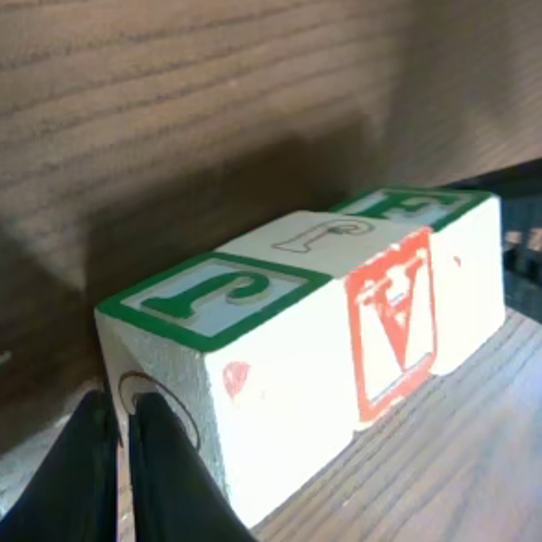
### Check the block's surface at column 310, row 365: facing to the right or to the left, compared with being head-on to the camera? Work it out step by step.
Normal (right, down, forward): (0.75, 0.14, -0.64)
Result: Right.

